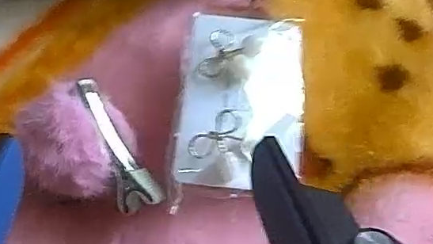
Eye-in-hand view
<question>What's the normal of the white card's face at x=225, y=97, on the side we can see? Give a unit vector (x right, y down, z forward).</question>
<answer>(-0.13, -0.41, -0.90)</answer>
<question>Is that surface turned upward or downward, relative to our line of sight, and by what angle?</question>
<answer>27° up</answer>
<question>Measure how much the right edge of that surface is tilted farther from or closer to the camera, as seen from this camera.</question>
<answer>8° closer</answer>
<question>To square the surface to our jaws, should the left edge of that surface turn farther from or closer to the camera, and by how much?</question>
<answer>turn it 16° closer to the camera</answer>
